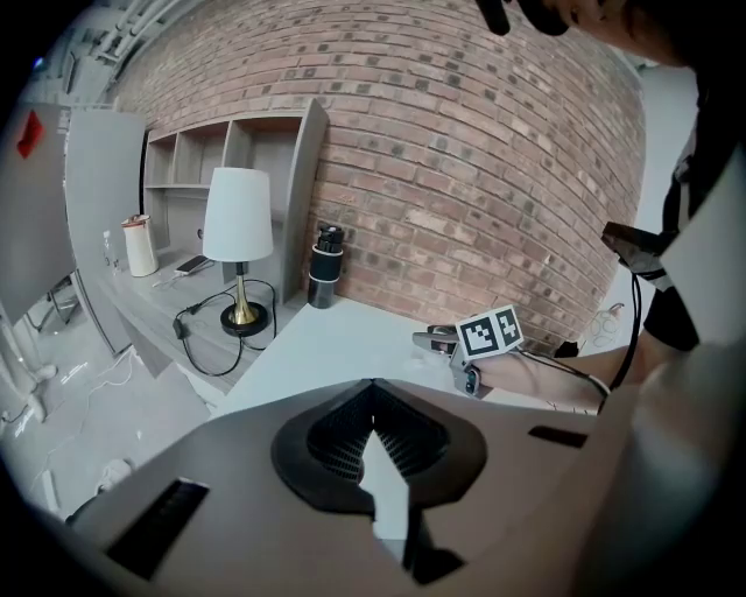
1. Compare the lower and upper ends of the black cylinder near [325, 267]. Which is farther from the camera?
Lower
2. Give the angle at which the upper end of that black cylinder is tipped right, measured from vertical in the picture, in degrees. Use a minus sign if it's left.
11
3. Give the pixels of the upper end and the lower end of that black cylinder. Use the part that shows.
[333, 225] and [318, 308]
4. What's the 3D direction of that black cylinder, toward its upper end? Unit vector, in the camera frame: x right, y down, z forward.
(0.28, -0.86, -0.43)
